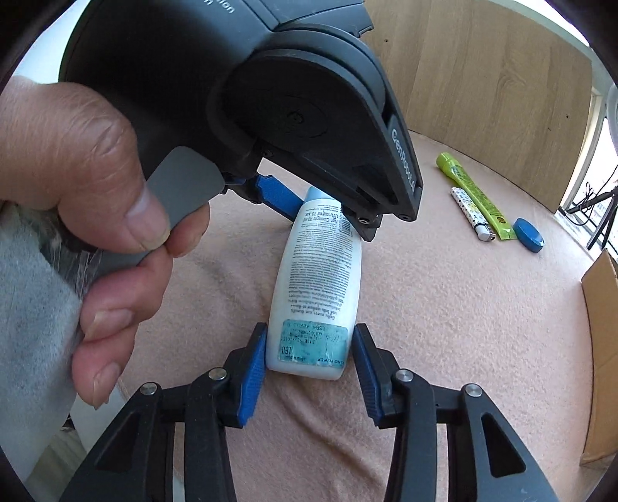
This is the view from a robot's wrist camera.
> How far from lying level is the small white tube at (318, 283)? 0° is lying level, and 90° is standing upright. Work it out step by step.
Ends: lower (307, 377); upper (328, 189)
Axis, upper to lower (right, down, forward): (-0.12, 0.79, -0.60)
Up: (0.04, -0.69, -0.72)
Result: 7 deg
